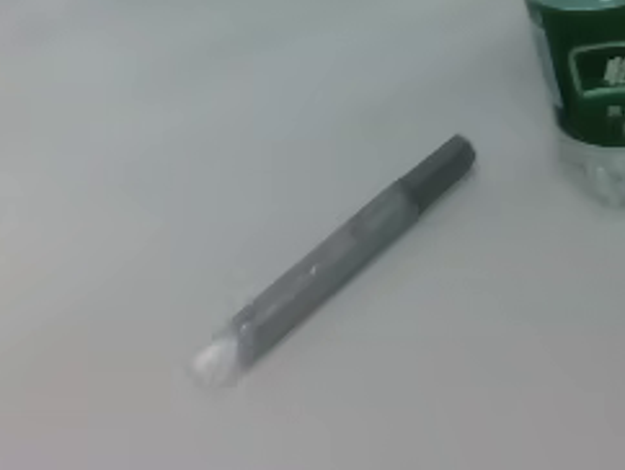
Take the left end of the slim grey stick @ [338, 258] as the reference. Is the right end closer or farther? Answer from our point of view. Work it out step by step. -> Ends: right [470, 144]; left [199, 379]
Axis, left to right (right, down, forward): (0.72, -0.58, 0.38)
Result: farther
